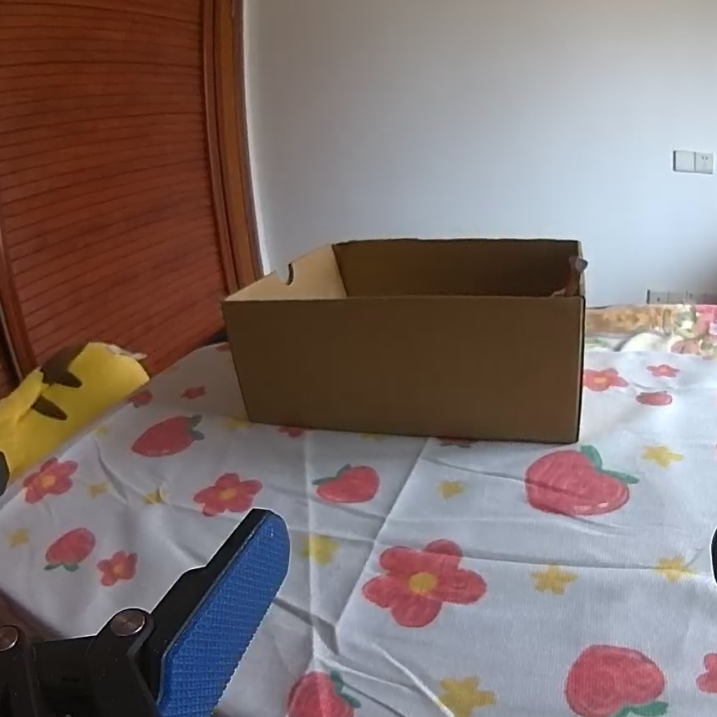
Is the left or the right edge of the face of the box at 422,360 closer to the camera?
the right edge
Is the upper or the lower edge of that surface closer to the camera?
the upper edge
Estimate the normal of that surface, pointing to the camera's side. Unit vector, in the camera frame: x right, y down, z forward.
[-0.36, 0.44, -0.82]
